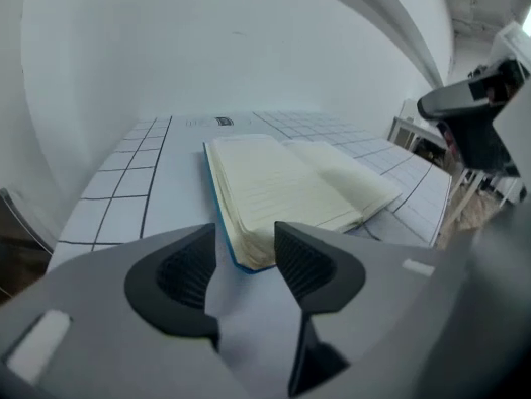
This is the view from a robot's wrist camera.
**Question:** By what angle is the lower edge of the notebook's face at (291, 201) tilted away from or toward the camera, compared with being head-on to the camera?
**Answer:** toward the camera by 43°

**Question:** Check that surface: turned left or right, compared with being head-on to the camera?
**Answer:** right

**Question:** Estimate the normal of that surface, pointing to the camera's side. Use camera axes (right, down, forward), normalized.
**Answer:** [0.12, -0.67, -0.73]

